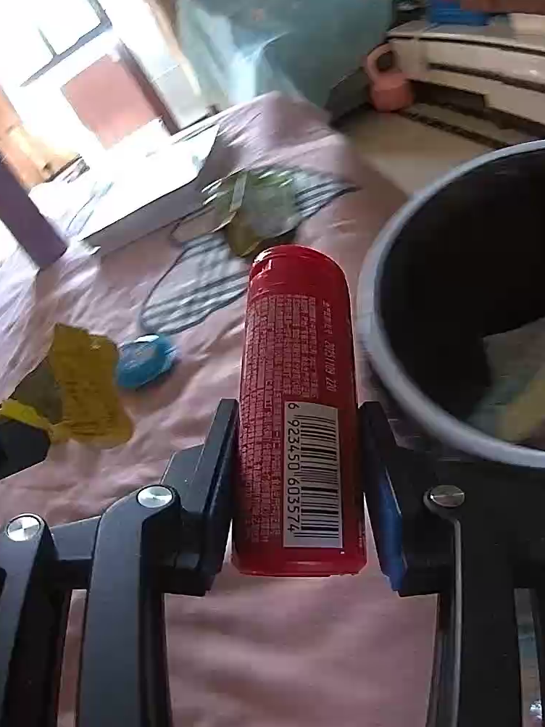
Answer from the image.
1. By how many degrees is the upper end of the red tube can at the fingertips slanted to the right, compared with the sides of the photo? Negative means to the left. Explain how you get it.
Ends: upper (295, 243); lower (298, 578)
Result: -1
